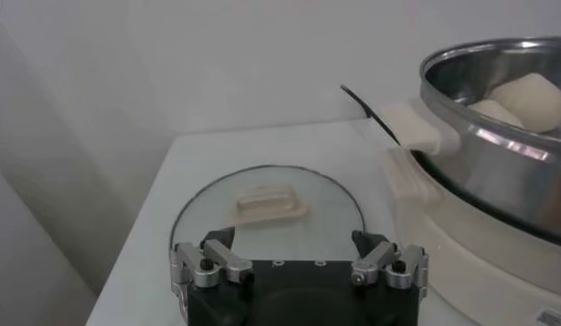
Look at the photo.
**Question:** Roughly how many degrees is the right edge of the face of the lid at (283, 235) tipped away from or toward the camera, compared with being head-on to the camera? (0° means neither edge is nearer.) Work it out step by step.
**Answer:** Normal (right, down, forward): [-0.06, -0.80, -0.59]
Result: 4 degrees toward the camera.

